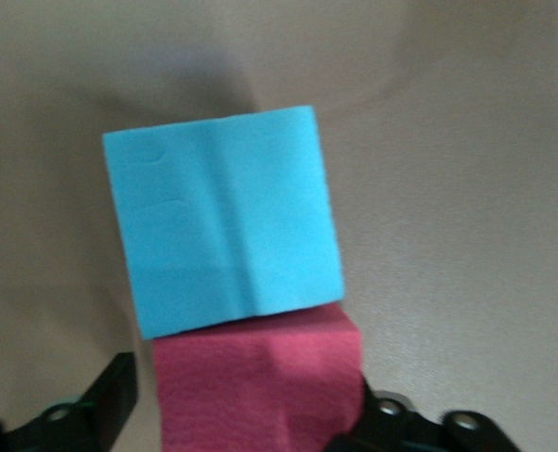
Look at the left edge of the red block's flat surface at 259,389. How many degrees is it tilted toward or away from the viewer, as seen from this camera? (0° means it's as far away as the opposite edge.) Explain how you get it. Normal (right, down, forward): (0.09, 0.05, -0.99)
Result: toward the viewer by 2°
